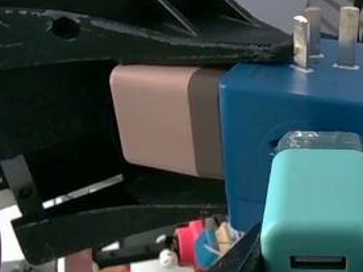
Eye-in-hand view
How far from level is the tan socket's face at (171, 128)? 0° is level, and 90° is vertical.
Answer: 54°
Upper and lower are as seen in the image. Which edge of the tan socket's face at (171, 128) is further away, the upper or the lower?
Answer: lower
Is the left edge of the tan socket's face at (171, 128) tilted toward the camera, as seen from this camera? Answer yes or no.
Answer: no
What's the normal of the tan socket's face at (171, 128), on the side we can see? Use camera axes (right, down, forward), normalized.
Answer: x=-0.48, y=0.48, z=-0.73
